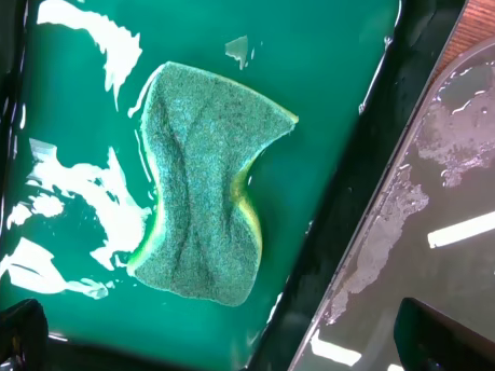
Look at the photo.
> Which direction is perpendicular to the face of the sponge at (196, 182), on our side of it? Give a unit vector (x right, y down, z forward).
[0.05, 0.28, -0.96]
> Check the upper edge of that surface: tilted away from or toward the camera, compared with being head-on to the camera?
toward
